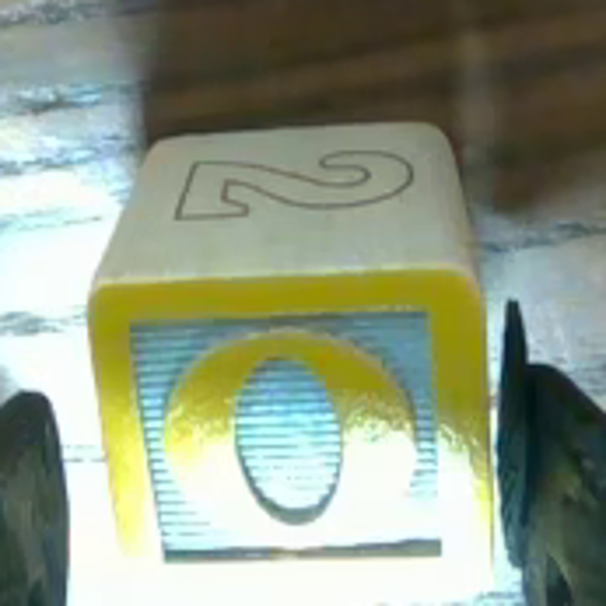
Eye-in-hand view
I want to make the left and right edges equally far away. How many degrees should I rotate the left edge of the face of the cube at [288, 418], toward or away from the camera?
Turn it toward the camera by 4°.
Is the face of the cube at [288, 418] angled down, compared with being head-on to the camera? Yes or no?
Yes.
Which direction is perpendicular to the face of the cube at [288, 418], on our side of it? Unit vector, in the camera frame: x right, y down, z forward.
[-0.05, 0.46, -0.89]
